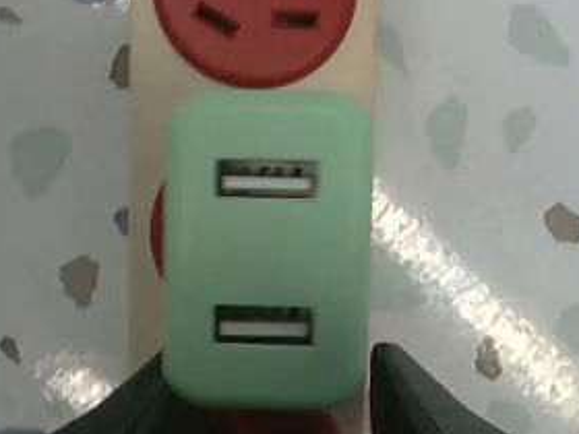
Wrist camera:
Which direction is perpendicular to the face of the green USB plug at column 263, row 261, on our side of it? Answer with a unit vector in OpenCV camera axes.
[-0.04, 0.07, -1.00]
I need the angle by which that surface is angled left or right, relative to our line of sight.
4 degrees left
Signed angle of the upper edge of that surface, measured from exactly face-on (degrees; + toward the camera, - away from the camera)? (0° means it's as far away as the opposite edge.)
7
